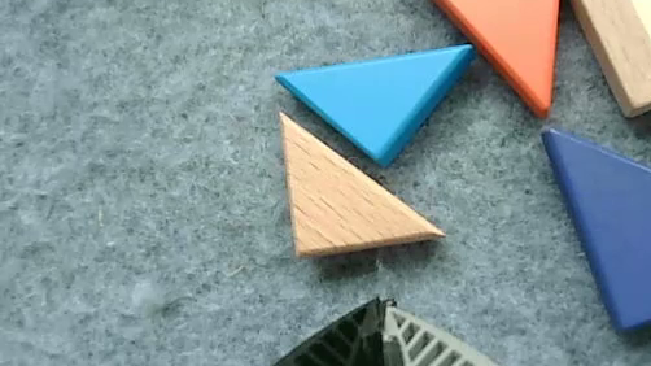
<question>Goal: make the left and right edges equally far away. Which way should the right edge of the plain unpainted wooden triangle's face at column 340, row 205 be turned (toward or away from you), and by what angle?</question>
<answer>Turn it away from me by 16 degrees</answer>
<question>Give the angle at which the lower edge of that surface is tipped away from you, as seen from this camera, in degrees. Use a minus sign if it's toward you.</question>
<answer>-7</answer>
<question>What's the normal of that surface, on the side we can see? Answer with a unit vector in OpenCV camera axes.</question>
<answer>[-0.29, -0.16, -0.94]</answer>
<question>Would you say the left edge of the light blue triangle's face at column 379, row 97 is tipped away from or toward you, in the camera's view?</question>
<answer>Away</answer>
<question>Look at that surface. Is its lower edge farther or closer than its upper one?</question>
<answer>Closer</answer>
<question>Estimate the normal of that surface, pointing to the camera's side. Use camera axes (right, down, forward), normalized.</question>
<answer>[-0.31, -0.17, -0.93]</answer>
